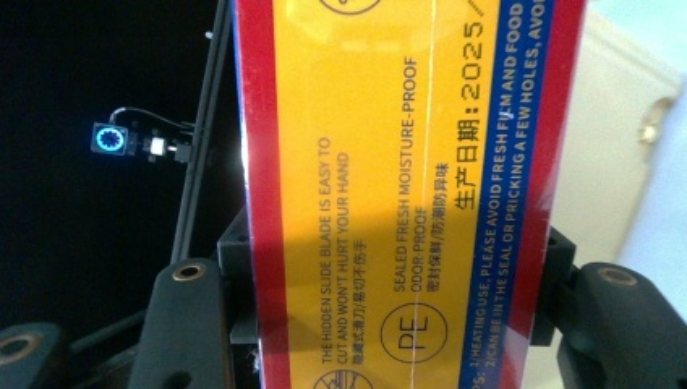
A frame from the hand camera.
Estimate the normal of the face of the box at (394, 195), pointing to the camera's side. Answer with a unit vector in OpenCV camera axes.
x=-0.01, y=0.31, z=-0.95
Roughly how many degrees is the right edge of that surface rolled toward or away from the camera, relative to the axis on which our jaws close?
1 deg toward the camera
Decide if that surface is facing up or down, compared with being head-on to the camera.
down
